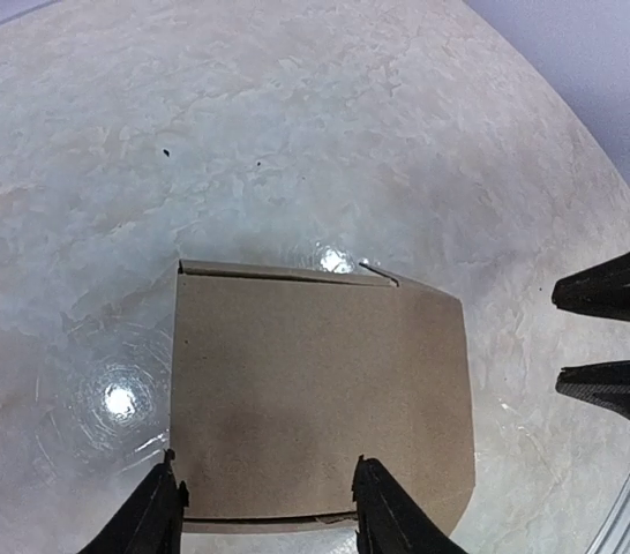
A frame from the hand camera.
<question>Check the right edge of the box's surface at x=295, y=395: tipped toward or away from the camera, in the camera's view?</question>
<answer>away</answer>
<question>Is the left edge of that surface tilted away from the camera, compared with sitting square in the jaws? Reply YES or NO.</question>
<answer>NO</answer>
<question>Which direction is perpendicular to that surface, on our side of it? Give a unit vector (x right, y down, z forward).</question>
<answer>(0.30, -0.36, -0.88)</answer>
